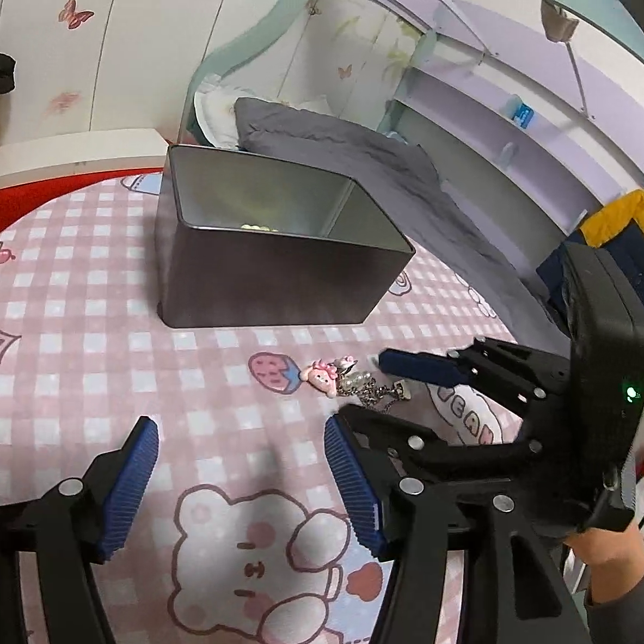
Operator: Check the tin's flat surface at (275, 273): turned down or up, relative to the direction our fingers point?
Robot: Down.
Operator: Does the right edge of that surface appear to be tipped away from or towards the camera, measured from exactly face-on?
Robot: Away.
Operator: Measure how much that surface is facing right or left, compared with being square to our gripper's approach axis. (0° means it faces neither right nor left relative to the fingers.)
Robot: Right by 17°.
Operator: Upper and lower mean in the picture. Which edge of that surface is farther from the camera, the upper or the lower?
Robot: Lower.
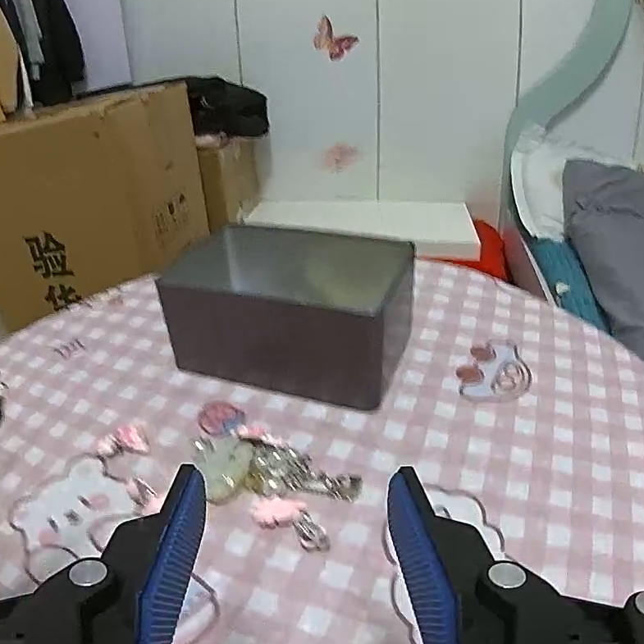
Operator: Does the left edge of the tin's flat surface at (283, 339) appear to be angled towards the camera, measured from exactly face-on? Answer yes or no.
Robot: No.
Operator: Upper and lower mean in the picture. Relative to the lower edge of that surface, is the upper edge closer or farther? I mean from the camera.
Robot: Closer.
